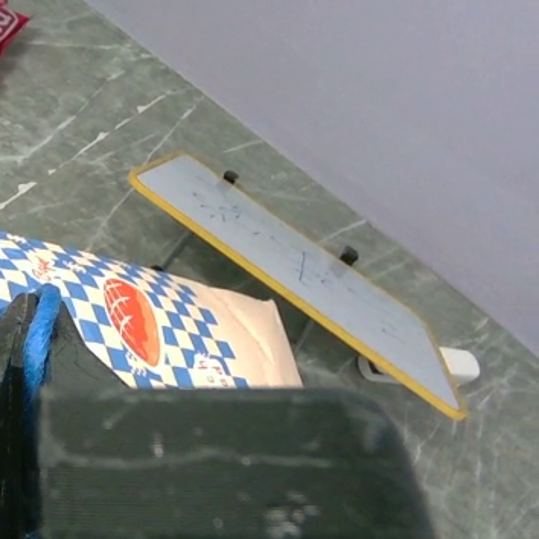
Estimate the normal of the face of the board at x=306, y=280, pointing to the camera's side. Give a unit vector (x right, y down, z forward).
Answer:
(0.60, -0.76, -0.26)
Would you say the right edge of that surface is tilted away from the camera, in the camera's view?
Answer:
Yes
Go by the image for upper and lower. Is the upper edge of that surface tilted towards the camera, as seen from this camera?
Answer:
No
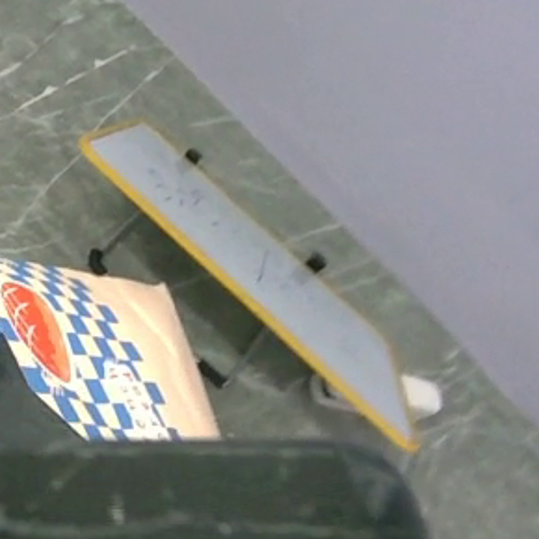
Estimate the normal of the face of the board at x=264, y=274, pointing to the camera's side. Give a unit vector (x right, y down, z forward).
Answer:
(0.70, -0.68, -0.22)
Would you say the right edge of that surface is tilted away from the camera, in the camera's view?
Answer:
Yes
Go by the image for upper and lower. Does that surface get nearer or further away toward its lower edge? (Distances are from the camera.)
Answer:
Nearer
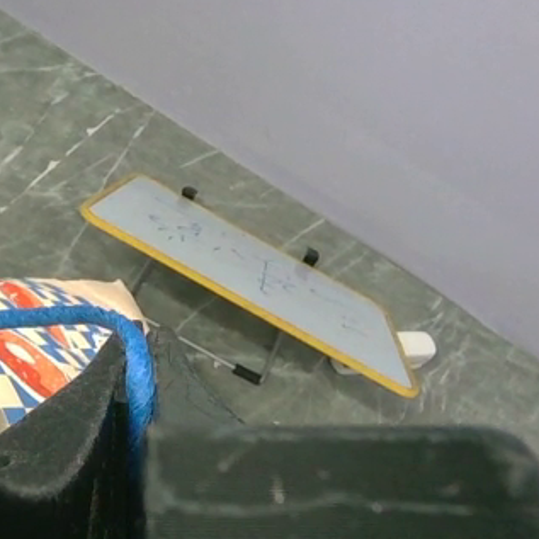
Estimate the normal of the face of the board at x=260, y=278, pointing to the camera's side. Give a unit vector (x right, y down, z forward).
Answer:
(0.49, -0.83, -0.26)
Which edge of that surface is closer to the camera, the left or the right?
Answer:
Left
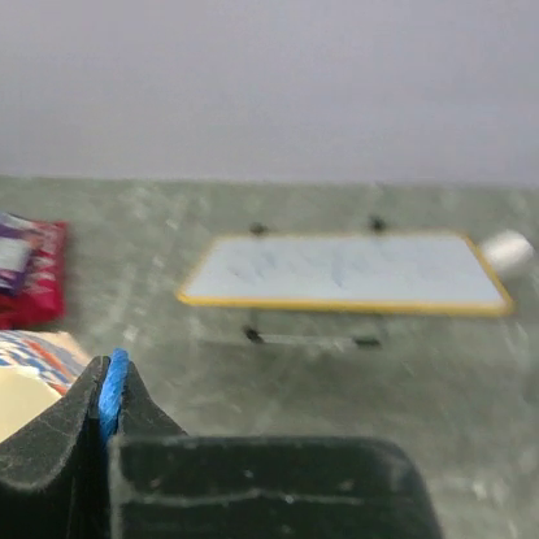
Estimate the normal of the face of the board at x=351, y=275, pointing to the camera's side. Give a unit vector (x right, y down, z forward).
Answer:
(-0.03, -0.93, -0.37)
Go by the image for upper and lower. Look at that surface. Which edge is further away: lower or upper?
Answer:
Upper
